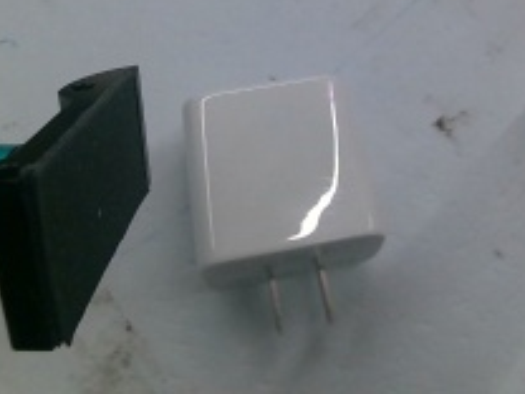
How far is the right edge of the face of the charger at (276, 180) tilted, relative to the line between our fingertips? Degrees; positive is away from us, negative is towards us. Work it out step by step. Normal (right, down, forward): x=-0.03, y=-0.38, z=-0.93
Line between the fingertips: x=1.00, y=0.01, z=-0.08
Result: 2
